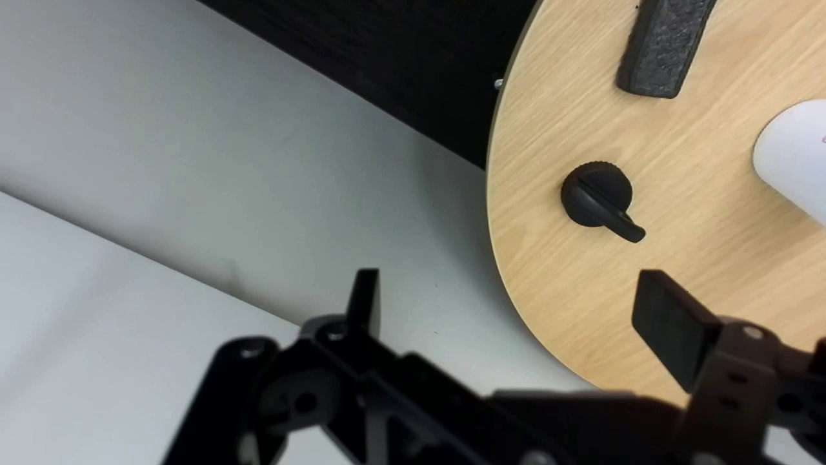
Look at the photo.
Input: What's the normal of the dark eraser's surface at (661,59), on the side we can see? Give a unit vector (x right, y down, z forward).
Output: x=-0.08, y=0.51, z=-0.86
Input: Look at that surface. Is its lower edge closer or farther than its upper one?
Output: farther
